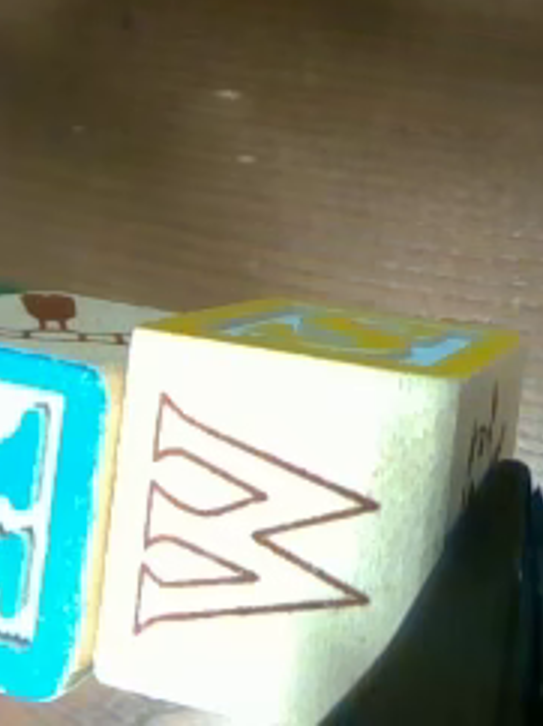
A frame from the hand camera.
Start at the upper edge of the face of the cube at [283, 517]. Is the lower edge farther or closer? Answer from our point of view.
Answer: farther
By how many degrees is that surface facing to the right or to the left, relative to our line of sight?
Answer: to the left by 23 deg
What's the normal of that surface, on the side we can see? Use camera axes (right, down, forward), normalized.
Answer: x=-0.40, y=0.13, z=-0.91
